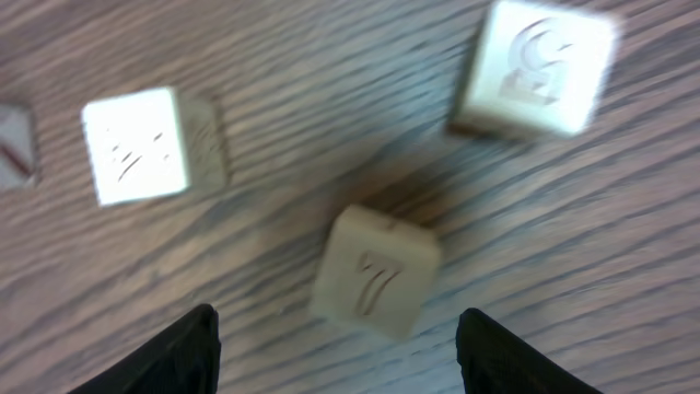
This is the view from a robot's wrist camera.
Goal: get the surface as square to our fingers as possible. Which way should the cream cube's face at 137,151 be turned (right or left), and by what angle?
turn it 7° right

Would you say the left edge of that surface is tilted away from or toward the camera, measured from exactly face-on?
away

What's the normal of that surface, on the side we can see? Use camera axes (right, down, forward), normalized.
x=-0.11, y=0.07, z=-0.99

